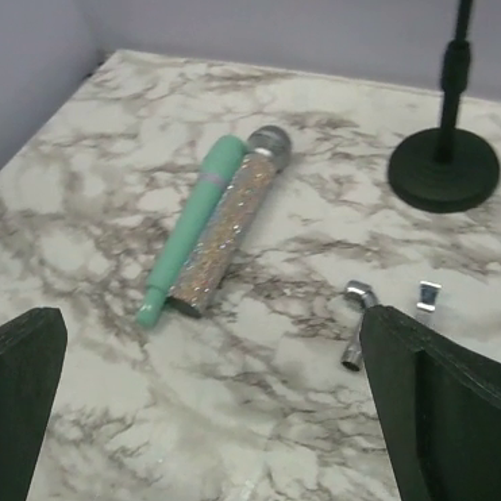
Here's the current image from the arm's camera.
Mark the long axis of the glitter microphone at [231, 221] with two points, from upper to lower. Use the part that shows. [281, 129] and [181, 311]
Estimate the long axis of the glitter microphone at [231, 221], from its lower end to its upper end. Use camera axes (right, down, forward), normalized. x=0.41, y=-0.80, z=0.43
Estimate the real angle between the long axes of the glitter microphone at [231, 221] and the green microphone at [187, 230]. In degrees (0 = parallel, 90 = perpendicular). 3 degrees
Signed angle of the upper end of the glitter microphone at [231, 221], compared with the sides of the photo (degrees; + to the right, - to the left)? 29
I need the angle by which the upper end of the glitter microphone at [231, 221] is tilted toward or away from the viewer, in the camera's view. 29 degrees away
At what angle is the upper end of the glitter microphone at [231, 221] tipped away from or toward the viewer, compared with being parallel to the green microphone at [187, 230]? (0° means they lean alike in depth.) 0 degrees
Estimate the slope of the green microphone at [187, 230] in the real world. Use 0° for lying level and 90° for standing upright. 4 degrees
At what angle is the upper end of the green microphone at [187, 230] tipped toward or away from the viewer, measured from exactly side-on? 26 degrees away
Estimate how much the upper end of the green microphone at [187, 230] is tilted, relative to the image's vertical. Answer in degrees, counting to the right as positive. 27
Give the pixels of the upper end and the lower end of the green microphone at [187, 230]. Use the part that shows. [235, 136] and [139, 324]
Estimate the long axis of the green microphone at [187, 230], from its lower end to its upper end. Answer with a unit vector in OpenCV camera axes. x=0.36, y=-0.83, z=0.43
